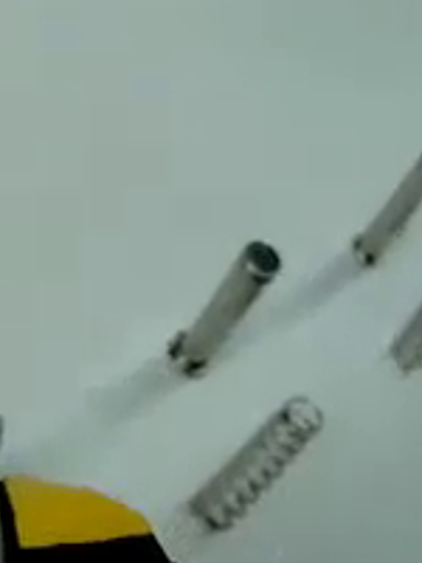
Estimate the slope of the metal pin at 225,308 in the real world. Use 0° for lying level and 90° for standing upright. 90 degrees.
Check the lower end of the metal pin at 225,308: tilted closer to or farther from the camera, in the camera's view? Farther.
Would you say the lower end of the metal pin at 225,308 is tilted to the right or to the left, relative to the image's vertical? Left.
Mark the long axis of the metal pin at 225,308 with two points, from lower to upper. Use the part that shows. 178,368 and 270,245
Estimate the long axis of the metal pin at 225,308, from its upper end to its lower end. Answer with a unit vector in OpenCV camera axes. x=-0.38, y=0.55, z=0.75
